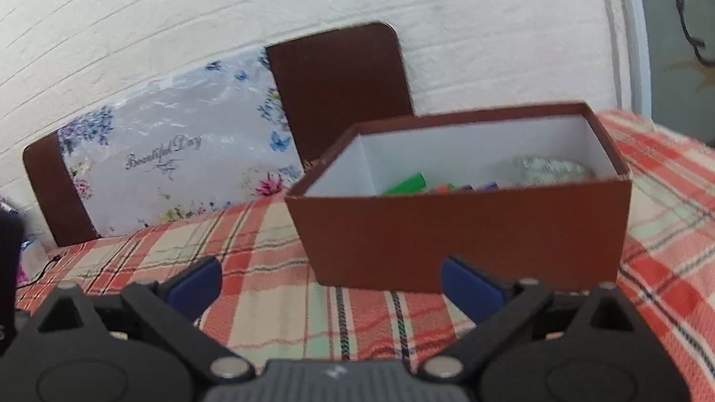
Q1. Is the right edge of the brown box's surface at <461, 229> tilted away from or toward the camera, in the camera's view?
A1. toward

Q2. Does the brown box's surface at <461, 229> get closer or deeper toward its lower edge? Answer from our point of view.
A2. deeper

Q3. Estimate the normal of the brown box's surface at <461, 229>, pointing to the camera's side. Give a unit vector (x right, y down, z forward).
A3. x=-0.35, y=0.55, z=-0.76

